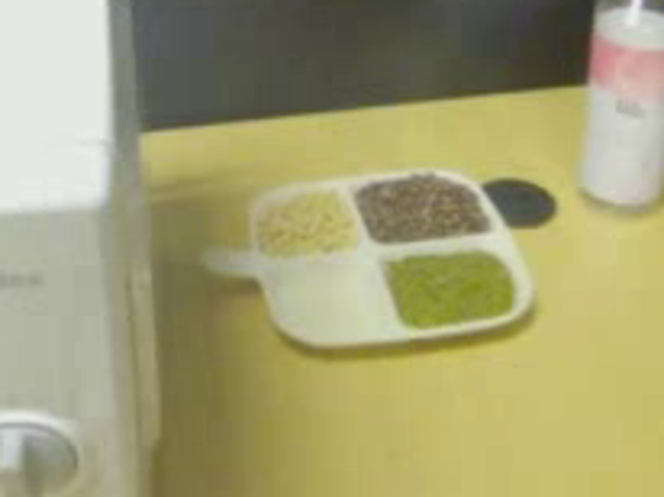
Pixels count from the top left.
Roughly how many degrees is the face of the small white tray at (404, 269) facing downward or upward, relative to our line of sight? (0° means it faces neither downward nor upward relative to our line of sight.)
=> up by 49 degrees
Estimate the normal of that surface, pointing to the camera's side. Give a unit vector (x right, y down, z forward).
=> x=-0.04, y=-0.77, z=-0.63
